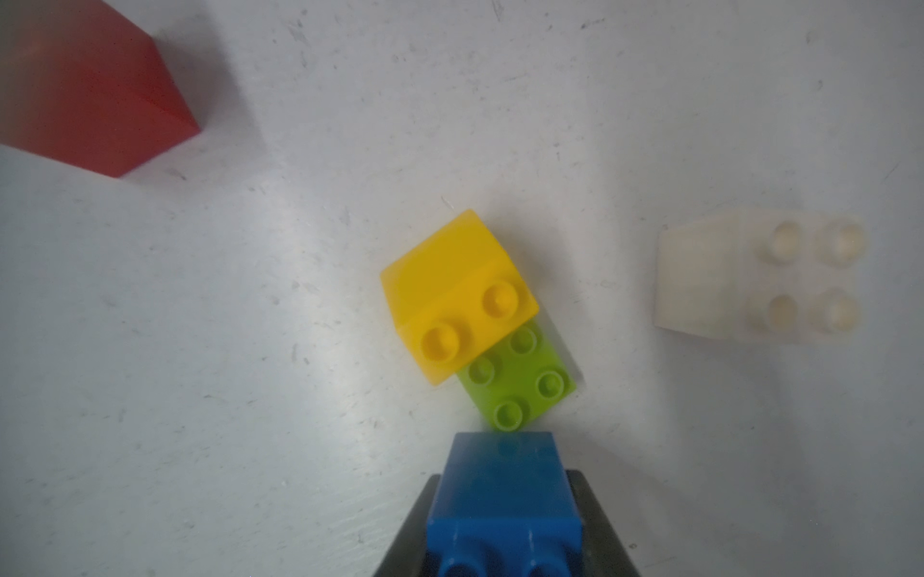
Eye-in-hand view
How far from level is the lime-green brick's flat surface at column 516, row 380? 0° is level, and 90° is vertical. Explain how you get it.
Normal (right, down, forward): x=0.07, y=0.04, z=-1.00
Up: x=0.03, y=0.05, z=-1.00
Result: 2 deg.
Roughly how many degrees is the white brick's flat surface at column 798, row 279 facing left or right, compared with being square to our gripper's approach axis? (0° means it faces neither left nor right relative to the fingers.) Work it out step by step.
Normal (right, down, forward): x=0.00, y=-0.01, z=-1.00
Fingers: x=0.03, y=-0.43, z=0.90
Result: 2 deg right.
